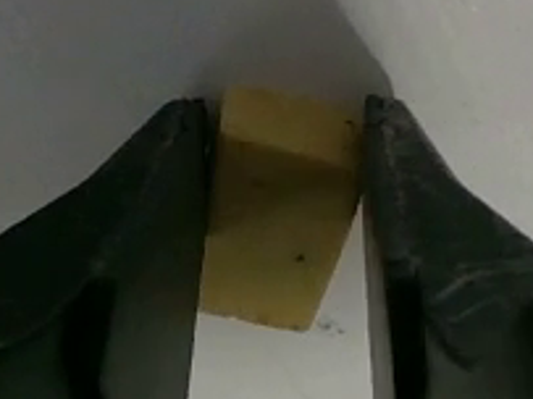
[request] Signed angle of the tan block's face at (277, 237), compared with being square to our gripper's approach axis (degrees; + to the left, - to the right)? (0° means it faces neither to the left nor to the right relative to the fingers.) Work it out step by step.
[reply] Normal (right, down, forward): (-0.11, 0.62, -0.78)
Fingers: (0.04, -0.88, 0.48)
Result: 3
